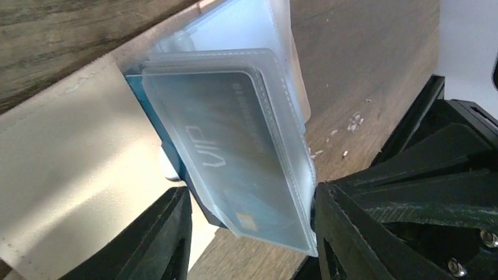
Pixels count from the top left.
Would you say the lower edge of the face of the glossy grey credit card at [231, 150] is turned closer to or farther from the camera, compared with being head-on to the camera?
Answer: farther
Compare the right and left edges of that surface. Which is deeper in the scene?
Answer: left
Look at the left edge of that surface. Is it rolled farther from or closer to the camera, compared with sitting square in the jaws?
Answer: farther
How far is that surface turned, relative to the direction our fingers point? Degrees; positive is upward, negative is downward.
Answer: -13
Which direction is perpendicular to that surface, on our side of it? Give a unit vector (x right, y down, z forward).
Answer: x=-0.43, y=0.66, z=-0.61
